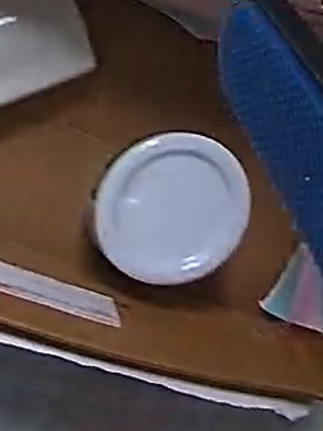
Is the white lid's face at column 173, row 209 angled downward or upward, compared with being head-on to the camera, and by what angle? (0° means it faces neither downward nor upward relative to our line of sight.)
down by 8°
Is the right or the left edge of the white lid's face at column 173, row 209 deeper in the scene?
right
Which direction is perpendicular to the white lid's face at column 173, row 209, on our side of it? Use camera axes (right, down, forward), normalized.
[0.15, 0.14, -0.98]
